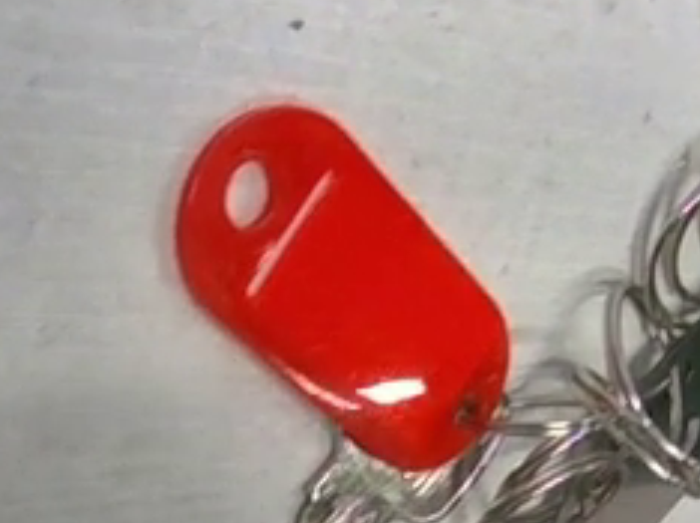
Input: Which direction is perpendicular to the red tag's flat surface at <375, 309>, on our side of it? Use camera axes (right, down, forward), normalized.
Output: (0.60, 0.16, -0.79)
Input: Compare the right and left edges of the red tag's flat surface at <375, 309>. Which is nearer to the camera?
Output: left
